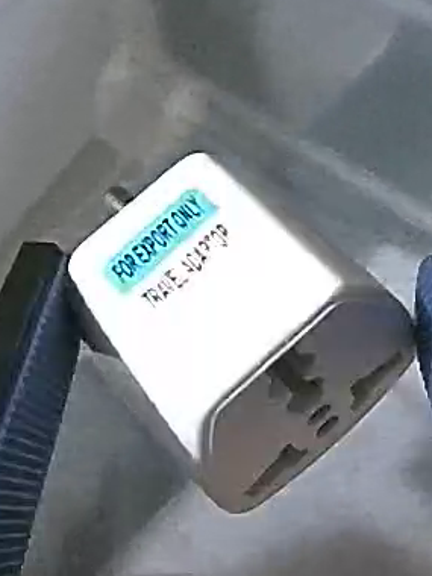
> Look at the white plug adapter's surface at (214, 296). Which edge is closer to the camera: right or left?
the right edge
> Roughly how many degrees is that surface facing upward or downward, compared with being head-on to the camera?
upward by 27°
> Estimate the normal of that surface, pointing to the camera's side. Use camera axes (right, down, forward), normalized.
x=-0.26, y=-0.44, z=-0.86
